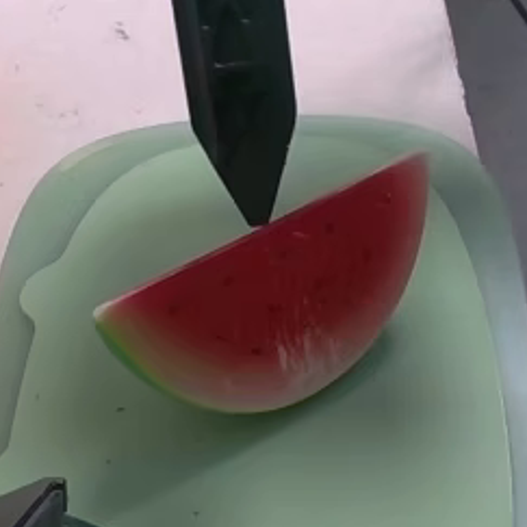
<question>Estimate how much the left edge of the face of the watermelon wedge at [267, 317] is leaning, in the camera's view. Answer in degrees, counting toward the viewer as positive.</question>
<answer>35</answer>
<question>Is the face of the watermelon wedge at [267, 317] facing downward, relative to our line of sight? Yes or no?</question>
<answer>yes</answer>
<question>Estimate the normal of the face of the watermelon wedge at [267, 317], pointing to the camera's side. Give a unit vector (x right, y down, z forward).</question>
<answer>x=0.56, y=0.15, z=-0.81</answer>
